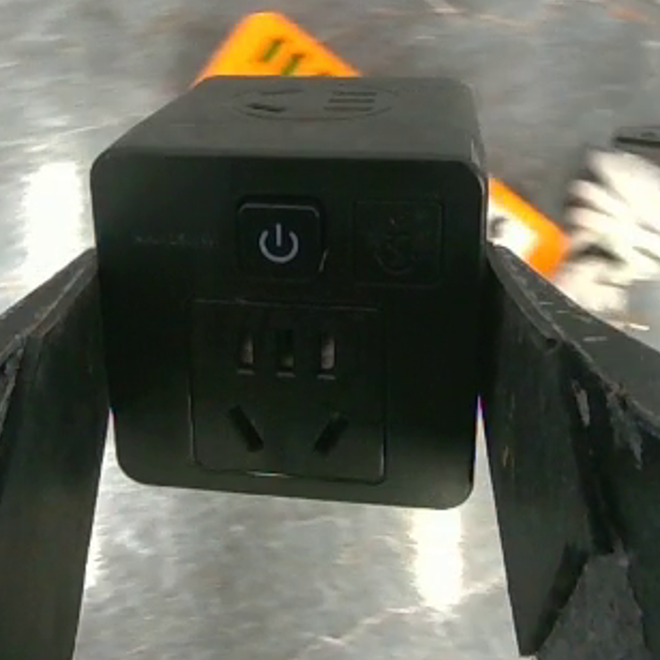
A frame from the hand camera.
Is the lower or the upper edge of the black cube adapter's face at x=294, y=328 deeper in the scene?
the lower edge
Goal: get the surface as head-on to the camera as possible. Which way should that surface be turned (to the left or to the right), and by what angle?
turn it 9 deg to the right
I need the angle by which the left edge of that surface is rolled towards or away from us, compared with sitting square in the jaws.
7 deg away from us
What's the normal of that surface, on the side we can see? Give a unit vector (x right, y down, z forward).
(-0.10, 0.38, -0.92)
